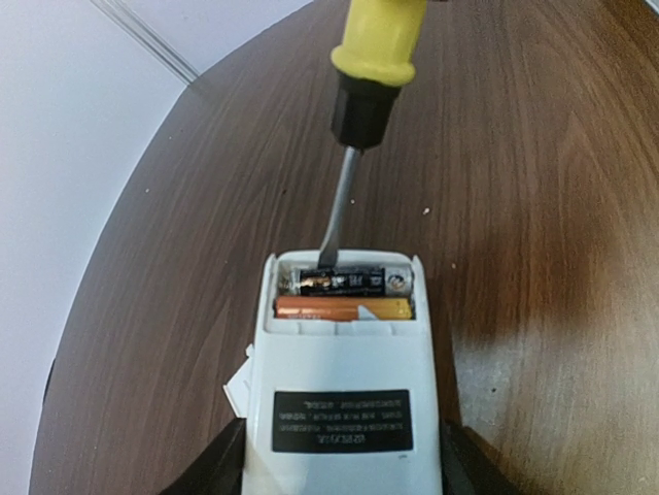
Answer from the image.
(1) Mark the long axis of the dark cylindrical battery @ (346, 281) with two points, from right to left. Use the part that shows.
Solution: (412, 280) and (279, 282)
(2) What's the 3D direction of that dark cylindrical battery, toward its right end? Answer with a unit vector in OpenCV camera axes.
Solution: x=1.00, y=-0.02, z=-0.05
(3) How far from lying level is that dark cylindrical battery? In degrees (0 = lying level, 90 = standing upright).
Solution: 31°
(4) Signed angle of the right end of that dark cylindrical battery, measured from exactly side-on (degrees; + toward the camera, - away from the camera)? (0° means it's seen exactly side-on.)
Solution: 0
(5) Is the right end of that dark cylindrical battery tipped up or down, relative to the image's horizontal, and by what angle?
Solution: 1° up
